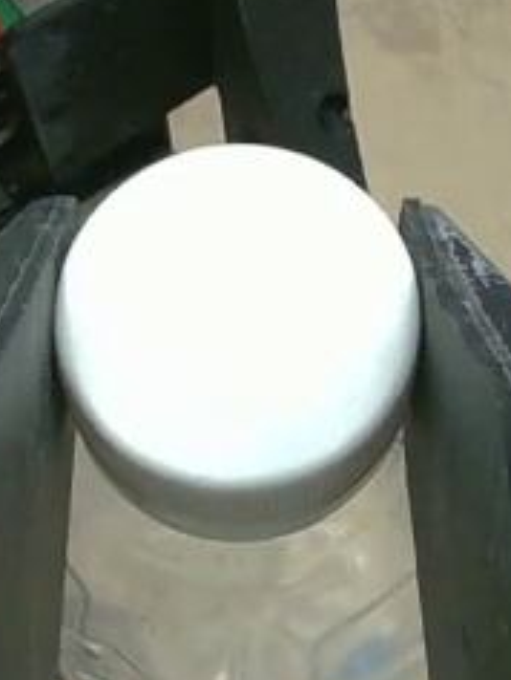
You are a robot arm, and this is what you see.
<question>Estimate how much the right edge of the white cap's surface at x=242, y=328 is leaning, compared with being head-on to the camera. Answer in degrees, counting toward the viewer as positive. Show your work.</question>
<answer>Normal (right, down, forward): x=0.05, y=-0.41, z=-0.91
Result: -2</answer>
